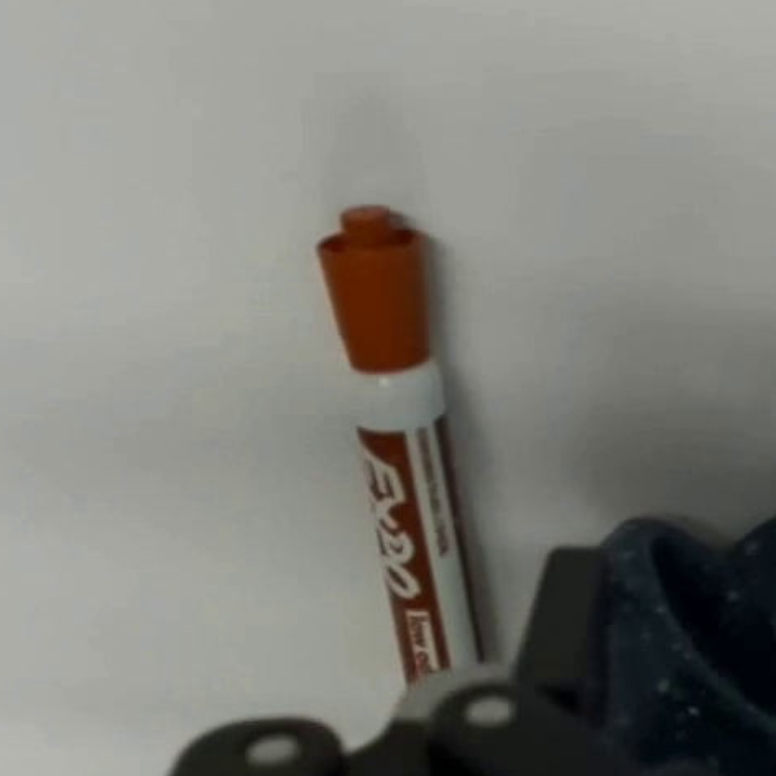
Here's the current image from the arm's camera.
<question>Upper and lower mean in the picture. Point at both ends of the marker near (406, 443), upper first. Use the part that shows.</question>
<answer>(365, 206) and (445, 676)</answer>
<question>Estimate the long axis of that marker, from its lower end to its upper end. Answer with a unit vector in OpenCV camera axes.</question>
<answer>x=-0.15, y=-0.93, z=-0.34</answer>
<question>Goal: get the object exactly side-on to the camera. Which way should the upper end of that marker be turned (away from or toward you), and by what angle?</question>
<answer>turn it away from me by 23 deg</answer>
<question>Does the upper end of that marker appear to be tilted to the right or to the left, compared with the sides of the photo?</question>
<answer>to the left</answer>
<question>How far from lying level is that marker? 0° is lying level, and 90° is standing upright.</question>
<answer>3 deg</answer>
